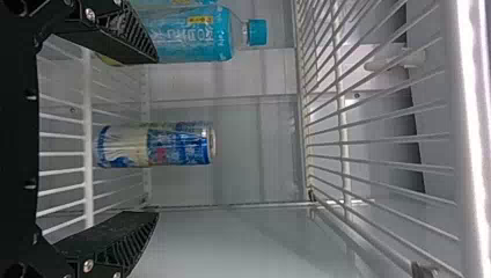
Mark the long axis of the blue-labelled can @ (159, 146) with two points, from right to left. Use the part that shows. (215, 142) and (95, 150)
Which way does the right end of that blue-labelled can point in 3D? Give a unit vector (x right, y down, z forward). (1.00, -0.07, -0.03)
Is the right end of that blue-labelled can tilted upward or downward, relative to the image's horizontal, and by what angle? Up by 4°
